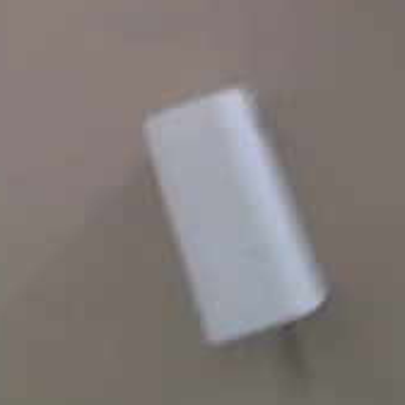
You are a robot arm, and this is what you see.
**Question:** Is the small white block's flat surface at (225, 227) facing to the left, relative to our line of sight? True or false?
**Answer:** true

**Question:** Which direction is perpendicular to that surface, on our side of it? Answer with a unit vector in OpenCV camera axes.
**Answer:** (-0.30, -0.01, -0.95)

